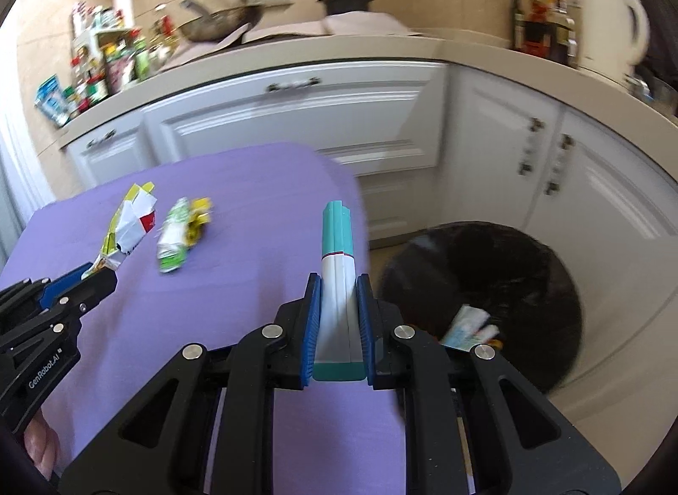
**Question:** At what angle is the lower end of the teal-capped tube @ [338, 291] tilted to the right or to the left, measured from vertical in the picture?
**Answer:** 0°

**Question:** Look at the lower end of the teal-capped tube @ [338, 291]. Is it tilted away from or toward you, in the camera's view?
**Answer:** toward

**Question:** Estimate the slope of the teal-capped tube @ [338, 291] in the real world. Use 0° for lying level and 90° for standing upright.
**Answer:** 15°

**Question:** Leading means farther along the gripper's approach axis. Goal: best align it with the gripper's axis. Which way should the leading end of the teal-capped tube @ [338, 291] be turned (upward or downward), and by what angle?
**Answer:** turn it 40° down

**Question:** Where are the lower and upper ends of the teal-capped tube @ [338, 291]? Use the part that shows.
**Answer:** [339, 381] and [337, 200]

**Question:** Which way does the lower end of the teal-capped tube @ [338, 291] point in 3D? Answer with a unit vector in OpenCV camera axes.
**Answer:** [0.01, 0.88, -0.48]

